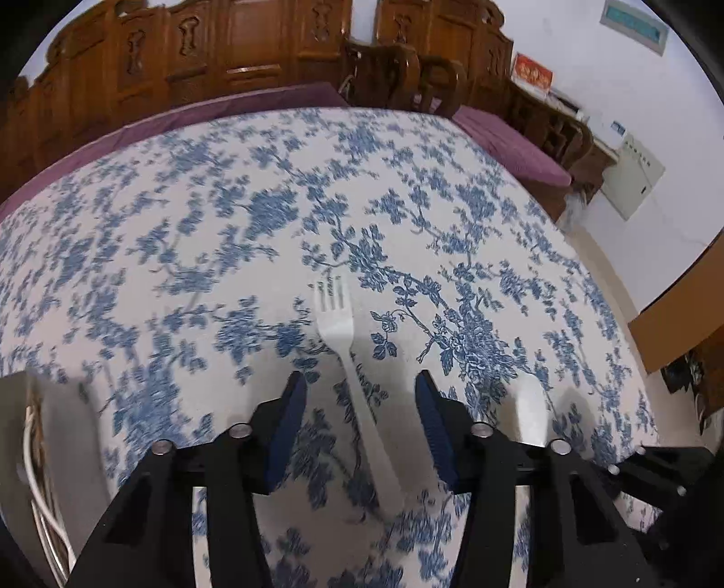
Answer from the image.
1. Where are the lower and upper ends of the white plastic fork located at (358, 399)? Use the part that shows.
(396, 517) and (324, 278)
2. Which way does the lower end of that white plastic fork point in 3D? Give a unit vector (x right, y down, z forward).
x=0.28, y=0.83, z=-0.48
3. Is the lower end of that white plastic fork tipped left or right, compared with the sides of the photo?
Right
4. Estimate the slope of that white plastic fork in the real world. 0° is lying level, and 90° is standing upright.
1°
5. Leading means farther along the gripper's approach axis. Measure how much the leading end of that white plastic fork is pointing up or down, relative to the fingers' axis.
Up by 47°
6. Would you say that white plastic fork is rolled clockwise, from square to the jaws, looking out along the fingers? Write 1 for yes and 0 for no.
0
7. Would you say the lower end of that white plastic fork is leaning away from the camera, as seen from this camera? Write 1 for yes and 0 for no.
0
